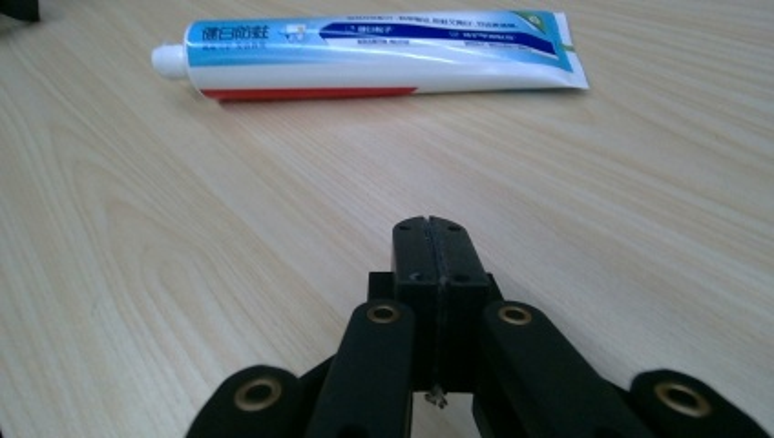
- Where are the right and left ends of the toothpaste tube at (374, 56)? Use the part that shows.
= (592, 47) and (154, 67)
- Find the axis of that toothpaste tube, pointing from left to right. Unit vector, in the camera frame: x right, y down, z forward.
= [1.00, -0.03, -0.05]
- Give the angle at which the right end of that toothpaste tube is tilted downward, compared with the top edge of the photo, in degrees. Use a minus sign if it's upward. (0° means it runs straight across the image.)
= -3
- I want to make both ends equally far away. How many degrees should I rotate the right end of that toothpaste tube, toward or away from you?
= Turn it 5° away from me.
